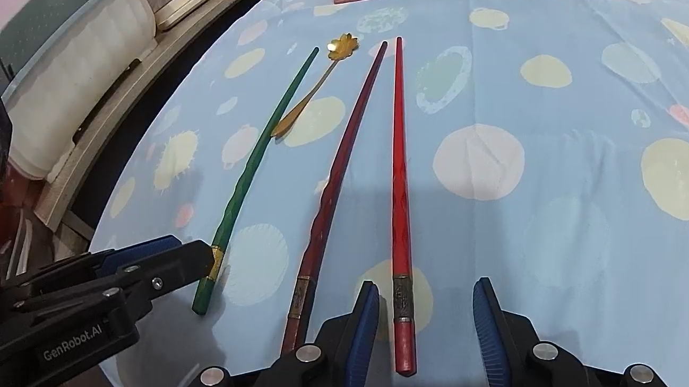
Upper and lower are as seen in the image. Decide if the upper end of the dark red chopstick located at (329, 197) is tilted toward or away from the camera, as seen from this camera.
away

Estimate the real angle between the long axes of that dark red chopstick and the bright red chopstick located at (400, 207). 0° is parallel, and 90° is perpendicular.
9 degrees

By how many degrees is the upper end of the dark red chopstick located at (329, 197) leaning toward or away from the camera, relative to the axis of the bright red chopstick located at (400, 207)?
toward by 4 degrees

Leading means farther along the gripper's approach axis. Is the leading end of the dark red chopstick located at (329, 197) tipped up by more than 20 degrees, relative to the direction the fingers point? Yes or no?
yes

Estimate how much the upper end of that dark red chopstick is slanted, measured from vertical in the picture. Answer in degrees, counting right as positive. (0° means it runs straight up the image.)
17

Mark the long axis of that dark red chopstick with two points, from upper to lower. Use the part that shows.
(385, 42) and (290, 357)

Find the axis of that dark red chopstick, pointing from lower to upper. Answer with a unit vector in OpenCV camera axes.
(0.23, -0.81, 0.53)

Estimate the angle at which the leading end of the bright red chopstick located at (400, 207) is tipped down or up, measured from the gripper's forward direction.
up by 42 degrees

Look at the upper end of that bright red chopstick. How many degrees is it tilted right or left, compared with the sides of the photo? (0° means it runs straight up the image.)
left by 1 degree

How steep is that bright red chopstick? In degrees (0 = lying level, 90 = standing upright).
1 degree

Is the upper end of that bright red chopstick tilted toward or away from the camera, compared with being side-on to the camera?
away

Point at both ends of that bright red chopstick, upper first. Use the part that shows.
(399, 37) and (406, 377)

